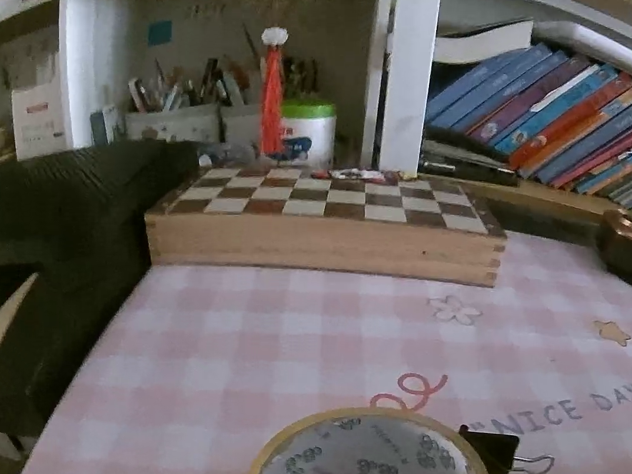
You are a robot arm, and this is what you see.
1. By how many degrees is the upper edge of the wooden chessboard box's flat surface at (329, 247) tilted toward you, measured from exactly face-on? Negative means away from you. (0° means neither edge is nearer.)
19
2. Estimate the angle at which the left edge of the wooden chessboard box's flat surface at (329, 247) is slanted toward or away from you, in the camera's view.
away from me by 4 deg
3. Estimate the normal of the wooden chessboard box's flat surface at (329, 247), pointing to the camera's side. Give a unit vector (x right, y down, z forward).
[-0.09, 0.31, -0.95]
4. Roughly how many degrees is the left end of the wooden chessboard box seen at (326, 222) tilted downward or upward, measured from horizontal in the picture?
upward by 5 deg
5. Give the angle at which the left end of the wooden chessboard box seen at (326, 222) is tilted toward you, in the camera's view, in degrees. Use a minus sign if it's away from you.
-6
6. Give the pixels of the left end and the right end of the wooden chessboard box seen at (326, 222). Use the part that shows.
(146, 215) and (505, 248)
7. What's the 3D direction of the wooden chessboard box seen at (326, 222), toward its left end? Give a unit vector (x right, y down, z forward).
[-0.99, -0.10, 0.10]
